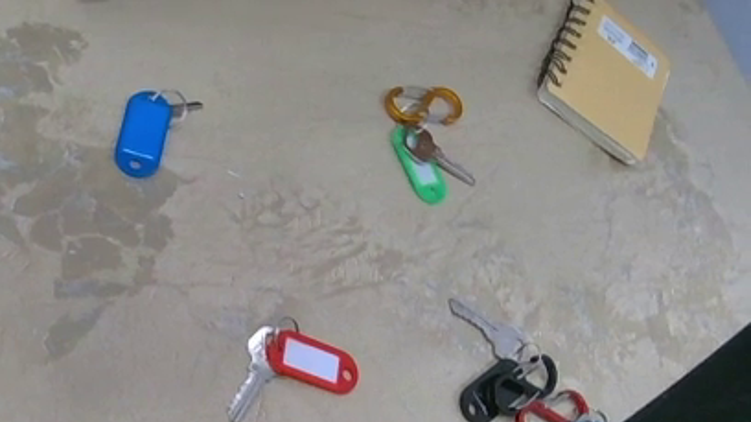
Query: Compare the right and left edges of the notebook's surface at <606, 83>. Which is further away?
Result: the right edge
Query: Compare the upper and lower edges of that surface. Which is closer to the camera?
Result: the lower edge
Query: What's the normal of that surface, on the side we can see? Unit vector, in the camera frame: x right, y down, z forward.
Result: [0.55, -0.47, -0.69]
